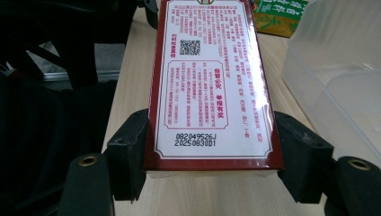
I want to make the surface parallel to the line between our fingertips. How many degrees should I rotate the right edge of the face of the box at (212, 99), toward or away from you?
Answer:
turn it 1° toward me
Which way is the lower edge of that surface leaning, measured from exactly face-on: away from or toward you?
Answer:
toward me
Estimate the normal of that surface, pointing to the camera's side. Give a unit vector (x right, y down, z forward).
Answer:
(0.02, -0.47, -0.88)
